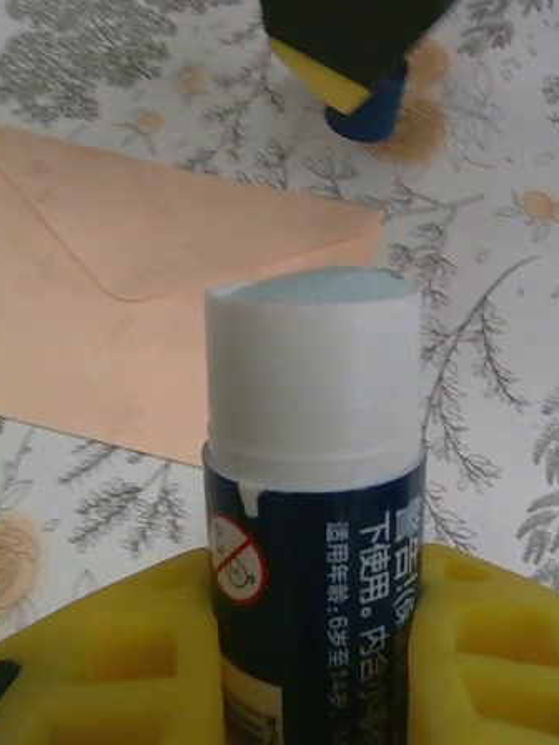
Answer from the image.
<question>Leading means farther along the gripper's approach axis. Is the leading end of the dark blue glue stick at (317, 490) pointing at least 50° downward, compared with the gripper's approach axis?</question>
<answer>Nope</answer>
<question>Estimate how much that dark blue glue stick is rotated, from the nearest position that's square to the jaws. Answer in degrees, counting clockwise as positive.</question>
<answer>2</answer>
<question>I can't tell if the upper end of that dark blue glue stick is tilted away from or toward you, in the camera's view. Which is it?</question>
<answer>Toward</answer>
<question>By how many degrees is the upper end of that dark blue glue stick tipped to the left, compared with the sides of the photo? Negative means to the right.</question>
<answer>-1</answer>
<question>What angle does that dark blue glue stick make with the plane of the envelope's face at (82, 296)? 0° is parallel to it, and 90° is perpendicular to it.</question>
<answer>33°</answer>
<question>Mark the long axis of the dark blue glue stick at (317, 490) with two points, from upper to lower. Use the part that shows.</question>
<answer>(321, 269) and (311, 744)</answer>
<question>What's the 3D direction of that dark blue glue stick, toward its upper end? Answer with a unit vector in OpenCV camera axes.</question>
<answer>[0.01, -0.98, -0.19]</answer>
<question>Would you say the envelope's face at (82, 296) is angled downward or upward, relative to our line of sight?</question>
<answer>Up</answer>
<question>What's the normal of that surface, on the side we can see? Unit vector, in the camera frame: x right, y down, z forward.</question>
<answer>[0.00, -0.38, -0.93]</answer>
